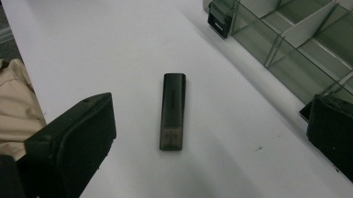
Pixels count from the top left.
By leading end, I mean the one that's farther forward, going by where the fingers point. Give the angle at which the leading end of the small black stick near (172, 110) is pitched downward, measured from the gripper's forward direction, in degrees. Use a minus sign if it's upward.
-45
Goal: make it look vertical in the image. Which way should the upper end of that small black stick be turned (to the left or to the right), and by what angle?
turn it 3 degrees to the left
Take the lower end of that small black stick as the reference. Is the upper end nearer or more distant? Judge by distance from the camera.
more distant
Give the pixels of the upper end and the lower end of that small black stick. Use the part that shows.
(174, 73) and (170, 150)
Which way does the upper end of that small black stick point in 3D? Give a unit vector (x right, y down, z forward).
x=0.05, y=-0.91, z=0.40
